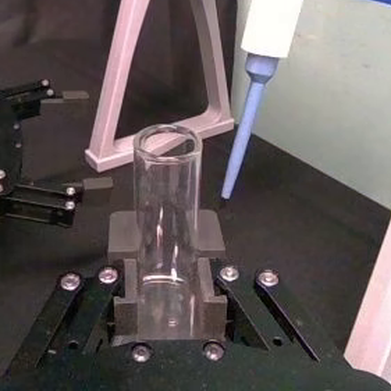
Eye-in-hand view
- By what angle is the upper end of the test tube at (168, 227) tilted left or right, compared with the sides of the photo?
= 2 degrees left
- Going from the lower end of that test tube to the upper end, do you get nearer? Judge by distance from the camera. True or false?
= True
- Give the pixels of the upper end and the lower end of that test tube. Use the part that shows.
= (164, 125) and (171, 339)
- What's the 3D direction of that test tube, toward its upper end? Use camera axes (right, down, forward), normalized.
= (0.00, -0.89, -0.45)
